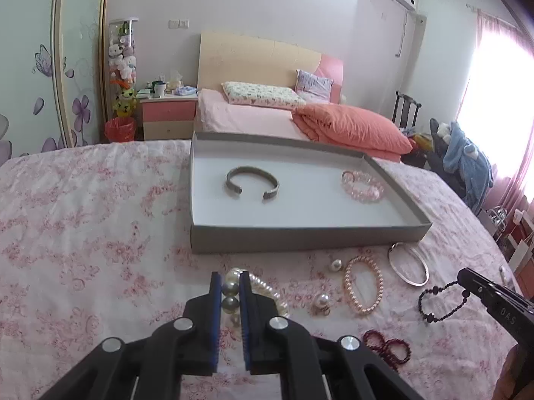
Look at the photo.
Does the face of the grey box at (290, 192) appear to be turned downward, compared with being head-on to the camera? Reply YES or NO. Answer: NO
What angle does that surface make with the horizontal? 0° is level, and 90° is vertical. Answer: 1°
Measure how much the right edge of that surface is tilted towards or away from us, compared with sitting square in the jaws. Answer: Away by 6°
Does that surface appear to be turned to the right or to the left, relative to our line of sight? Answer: Right
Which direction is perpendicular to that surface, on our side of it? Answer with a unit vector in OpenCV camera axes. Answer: (0.22, -0.77, -0.61)
